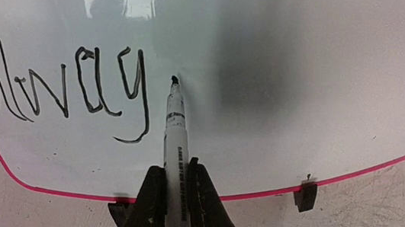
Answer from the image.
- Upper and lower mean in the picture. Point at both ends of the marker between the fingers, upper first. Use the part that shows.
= 175,76 and 177,226
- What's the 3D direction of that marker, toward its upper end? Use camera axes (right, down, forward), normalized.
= x=-0.09, y=-0.66, z=0.74
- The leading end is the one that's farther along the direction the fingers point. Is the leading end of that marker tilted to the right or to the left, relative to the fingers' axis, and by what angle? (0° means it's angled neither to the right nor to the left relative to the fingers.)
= 0°
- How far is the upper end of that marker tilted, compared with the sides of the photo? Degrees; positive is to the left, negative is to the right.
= 1
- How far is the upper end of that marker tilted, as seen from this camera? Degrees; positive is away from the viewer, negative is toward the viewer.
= 44
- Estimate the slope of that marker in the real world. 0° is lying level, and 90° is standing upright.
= 30°
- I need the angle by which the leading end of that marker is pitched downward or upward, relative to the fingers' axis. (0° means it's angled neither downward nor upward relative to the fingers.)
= 0°
